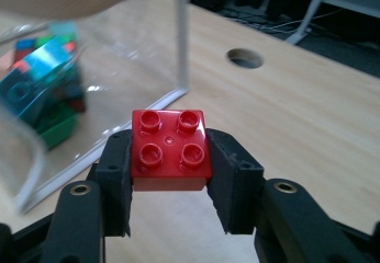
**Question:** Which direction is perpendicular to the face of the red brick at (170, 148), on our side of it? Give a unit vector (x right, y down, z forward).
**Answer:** [0.11, -0.56, -0.82]

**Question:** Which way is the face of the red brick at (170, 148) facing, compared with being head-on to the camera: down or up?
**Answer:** up

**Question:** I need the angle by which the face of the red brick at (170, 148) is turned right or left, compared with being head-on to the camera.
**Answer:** 3° right

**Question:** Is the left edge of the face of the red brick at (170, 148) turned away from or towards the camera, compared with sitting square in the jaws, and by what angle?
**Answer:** 2° away from the camera

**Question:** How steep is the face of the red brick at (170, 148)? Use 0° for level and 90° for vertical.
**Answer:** 7°

